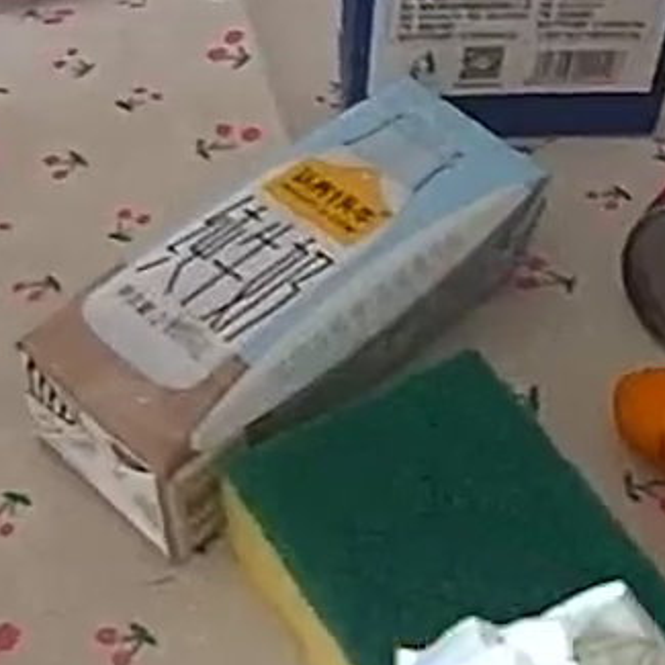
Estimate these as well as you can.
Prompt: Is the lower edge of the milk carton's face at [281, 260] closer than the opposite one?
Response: Yes

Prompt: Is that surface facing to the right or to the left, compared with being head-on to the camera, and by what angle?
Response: 0°

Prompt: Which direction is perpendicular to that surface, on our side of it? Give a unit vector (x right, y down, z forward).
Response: [0.03, -0.65, -0.76]

